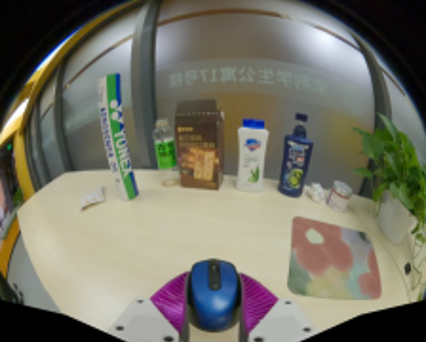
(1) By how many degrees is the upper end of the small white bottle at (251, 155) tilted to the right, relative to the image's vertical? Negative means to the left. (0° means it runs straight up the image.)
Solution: 4
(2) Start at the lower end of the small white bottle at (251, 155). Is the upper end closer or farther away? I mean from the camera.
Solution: closer
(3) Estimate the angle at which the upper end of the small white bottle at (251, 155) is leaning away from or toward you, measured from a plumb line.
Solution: 1 degree away from me
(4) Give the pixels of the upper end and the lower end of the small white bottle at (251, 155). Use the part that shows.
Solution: (254, 119) and (248, 191)
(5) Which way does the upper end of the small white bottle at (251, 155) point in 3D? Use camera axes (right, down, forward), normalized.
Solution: x=-0.02, y=-0.92, z=-0.38
